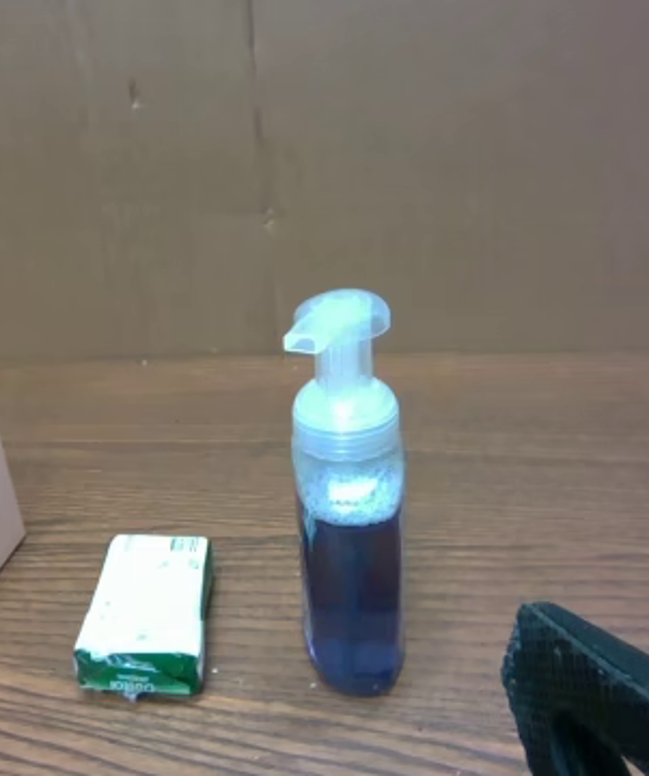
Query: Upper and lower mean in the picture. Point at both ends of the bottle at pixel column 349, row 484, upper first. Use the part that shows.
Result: column 342, row 289 and column 356, row 694
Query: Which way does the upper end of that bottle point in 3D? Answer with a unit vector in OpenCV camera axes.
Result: [-0.04, -0.93, -0.36]
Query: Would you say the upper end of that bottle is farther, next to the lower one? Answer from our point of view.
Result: No.
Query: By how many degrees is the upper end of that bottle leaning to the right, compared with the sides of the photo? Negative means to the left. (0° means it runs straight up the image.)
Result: -2
